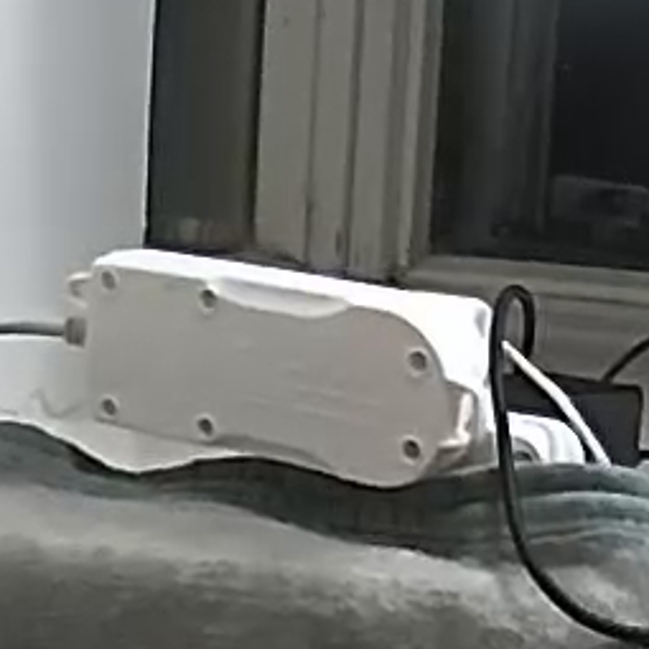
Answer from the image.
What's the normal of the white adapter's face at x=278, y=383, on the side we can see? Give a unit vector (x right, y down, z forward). [-0.53, 0.17, -0.83]
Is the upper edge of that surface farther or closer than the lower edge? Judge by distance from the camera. Closer.
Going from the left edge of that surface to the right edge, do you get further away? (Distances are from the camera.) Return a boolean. False
